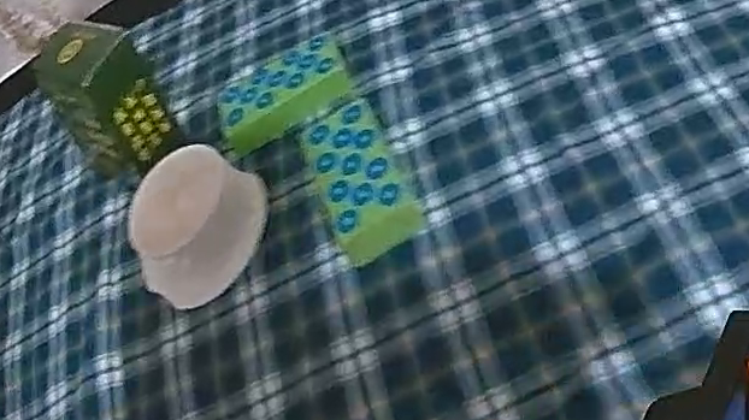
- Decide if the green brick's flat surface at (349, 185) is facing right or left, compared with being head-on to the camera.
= Left
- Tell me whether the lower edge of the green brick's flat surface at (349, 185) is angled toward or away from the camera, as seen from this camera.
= Toward the camera
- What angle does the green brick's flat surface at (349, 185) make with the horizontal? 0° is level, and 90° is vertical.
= 1 degree
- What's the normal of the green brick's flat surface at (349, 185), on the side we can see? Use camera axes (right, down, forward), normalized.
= (-0.40, -0.56, -0.73)
